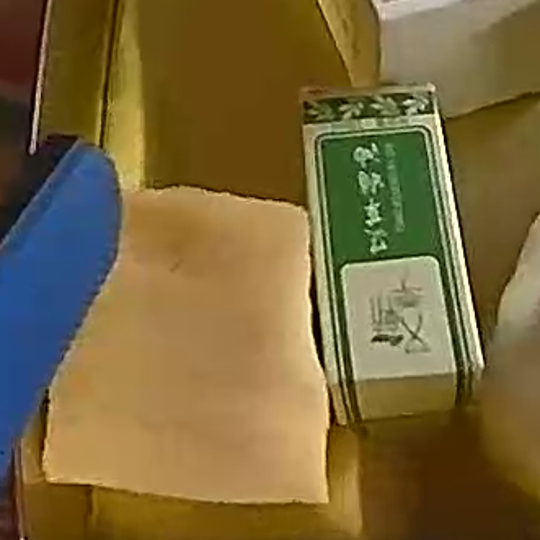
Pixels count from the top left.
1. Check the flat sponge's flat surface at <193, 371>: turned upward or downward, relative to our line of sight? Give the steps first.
Normal (right, down, forward): (-0.11, -0.35, -0.93)
Result: Up.
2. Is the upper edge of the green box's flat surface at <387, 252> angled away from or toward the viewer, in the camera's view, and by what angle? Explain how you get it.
Normal (right, down, forward): (-0.10, -0.39, -0.91)
Result: Away by 24°.
